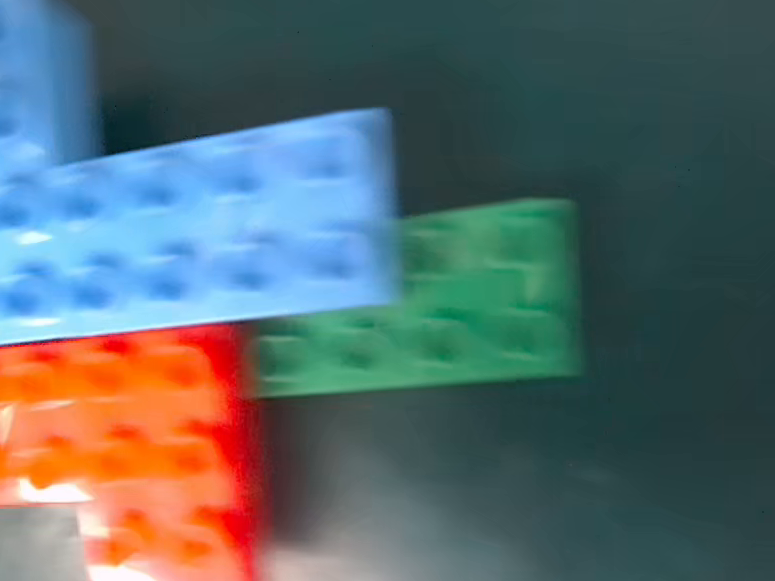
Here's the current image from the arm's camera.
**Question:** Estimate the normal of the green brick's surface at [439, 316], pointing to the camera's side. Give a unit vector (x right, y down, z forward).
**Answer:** [-0.02, 0.00, -1.00]

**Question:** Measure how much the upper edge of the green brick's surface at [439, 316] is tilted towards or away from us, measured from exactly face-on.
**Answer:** Towards by 2 deg.

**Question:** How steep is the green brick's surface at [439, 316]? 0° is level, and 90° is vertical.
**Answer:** 4 deg.

